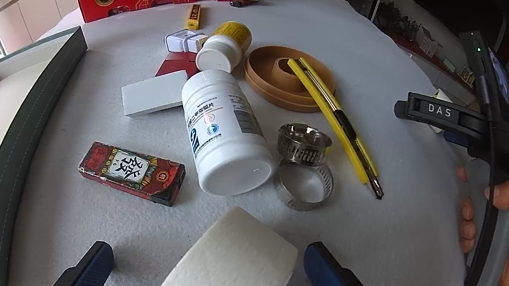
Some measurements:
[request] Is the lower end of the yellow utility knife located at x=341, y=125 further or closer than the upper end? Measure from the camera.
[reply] Closer.
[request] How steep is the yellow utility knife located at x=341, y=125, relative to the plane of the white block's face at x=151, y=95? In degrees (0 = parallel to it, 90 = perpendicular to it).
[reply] 20°.
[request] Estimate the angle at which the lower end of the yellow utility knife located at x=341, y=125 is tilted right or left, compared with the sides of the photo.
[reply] Right by 31°.
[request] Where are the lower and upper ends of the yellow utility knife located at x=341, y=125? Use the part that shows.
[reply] x=378, y=200 and x=293, y=56
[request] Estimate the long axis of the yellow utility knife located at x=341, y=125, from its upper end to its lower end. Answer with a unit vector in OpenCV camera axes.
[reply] x=0.44, y=0.85, z=-0.30
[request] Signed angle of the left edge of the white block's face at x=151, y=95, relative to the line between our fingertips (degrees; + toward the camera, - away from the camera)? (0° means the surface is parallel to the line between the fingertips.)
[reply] -5
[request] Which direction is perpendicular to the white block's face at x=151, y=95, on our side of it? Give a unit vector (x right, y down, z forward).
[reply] x=0.12, y=-0.02, z=-0.99
